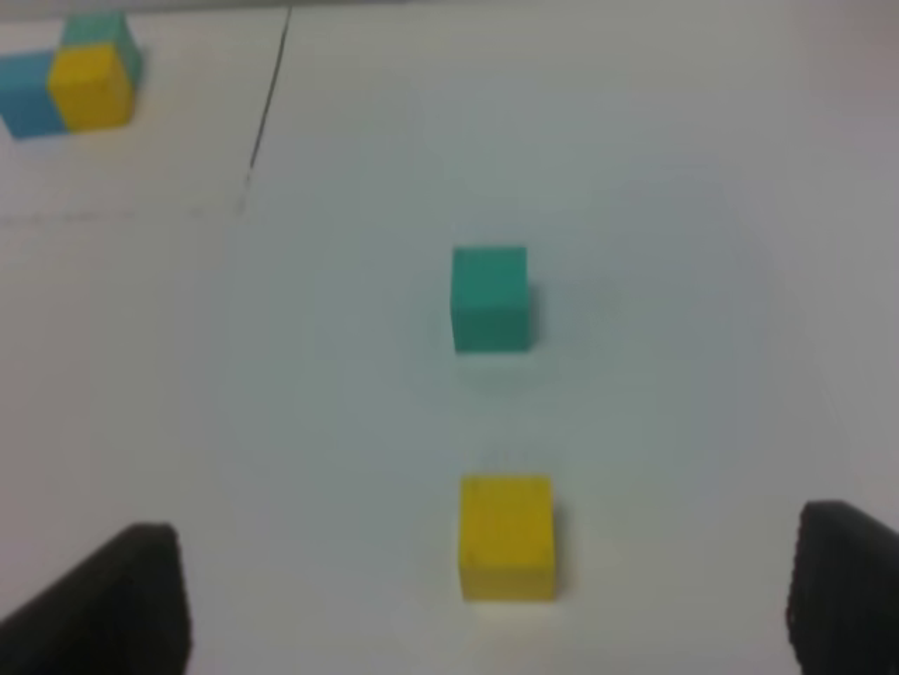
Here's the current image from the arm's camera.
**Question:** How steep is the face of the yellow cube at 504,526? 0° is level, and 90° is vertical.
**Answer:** 2°

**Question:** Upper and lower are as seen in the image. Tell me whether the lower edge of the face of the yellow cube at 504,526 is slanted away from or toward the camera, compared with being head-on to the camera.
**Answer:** toward

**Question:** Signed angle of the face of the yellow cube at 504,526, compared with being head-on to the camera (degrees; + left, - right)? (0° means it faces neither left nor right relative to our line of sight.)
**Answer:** 2

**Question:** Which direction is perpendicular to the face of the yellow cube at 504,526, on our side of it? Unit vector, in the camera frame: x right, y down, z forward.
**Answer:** x=-0.09, y=-0.59, z=-0.81

